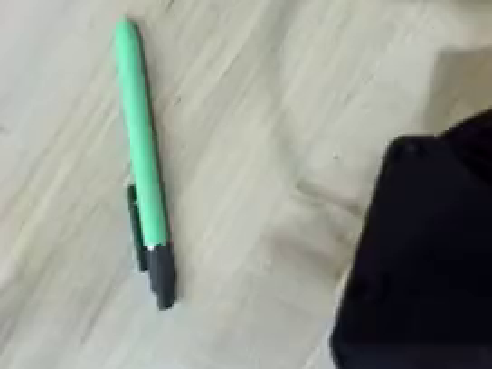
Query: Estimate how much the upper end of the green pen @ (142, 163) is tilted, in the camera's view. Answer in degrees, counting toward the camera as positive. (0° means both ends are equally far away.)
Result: 6
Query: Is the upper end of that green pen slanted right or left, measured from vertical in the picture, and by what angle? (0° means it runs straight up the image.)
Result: Left by 7°.
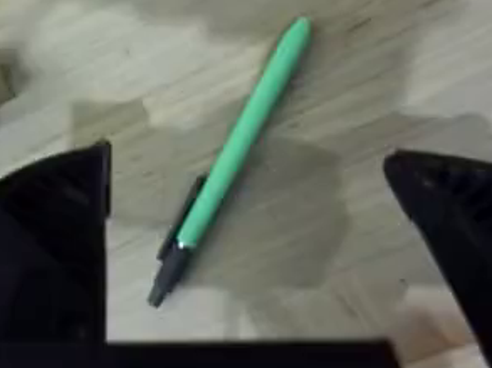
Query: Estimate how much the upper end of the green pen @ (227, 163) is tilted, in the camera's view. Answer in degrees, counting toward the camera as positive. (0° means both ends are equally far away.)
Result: 6
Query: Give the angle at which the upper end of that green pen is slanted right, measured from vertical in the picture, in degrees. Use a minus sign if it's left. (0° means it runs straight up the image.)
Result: 29
